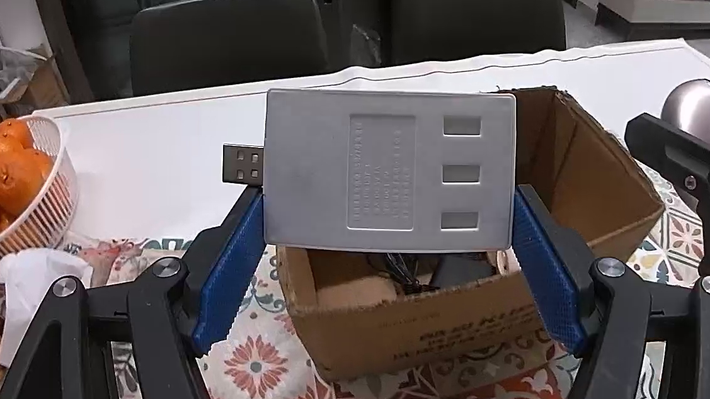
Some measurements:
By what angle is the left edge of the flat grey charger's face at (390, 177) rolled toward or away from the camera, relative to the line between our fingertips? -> 0°.
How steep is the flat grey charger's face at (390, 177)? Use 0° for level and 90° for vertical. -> 47°.
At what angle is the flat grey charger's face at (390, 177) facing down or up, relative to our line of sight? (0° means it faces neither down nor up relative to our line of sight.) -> 4° down.
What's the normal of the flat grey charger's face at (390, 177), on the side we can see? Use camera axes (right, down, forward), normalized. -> (-0.08, 0.12, -0.99)
